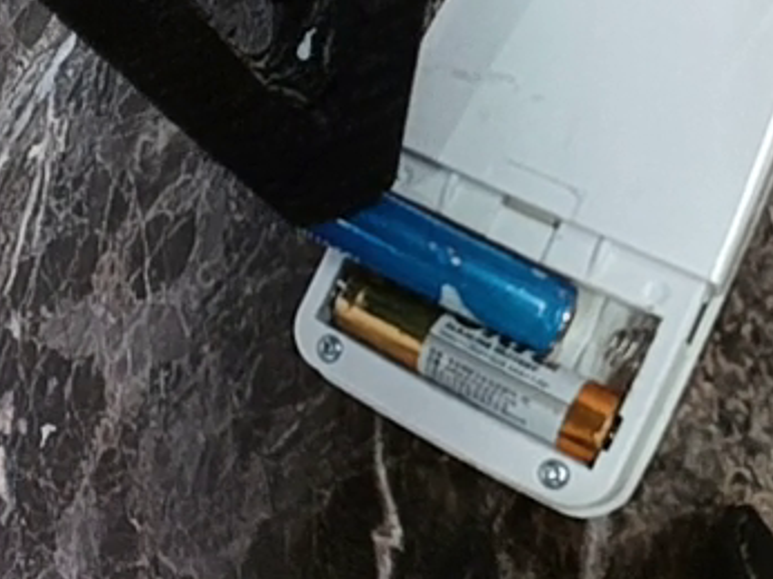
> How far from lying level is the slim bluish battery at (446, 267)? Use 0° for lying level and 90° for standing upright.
5 degrees.
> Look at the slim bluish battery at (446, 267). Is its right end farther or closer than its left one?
Closer.
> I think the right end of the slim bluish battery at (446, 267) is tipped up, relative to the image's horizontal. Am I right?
No.
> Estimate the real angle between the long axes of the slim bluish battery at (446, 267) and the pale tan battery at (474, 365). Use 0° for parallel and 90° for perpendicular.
6 degrees.
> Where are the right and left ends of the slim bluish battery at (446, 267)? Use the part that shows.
(568, 324) and (327, 206)
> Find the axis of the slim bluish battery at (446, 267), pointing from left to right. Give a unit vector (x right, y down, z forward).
x=0.83, y=0.43, z=-0.36
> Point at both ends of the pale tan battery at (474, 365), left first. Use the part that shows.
(339, 288) and (612, 436)
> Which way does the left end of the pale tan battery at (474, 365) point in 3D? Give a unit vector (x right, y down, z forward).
x=-0.78, y=-0.43, z=0.46
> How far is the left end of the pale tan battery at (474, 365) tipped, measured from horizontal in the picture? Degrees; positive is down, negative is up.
-28
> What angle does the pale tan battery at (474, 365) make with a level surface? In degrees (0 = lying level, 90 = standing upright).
1 degree.
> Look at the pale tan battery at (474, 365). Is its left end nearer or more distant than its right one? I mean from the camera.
More distant.
